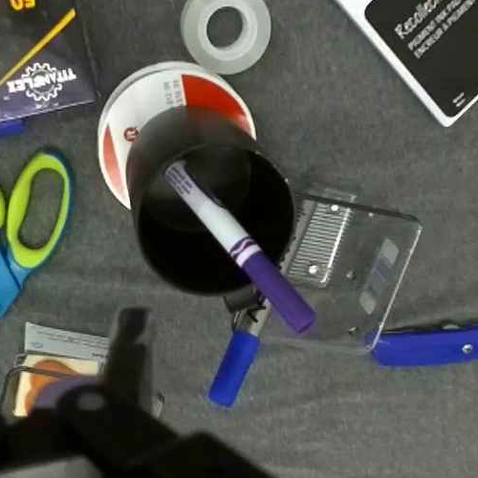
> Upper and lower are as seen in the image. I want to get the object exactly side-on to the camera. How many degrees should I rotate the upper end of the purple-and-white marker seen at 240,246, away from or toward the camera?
Turn it 22 degrees toward the camera.
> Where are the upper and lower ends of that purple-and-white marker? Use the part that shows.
169,166 and 310,327
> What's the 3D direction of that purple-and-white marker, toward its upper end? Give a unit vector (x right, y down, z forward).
x=-0.61, y=-0.69, z=0.38
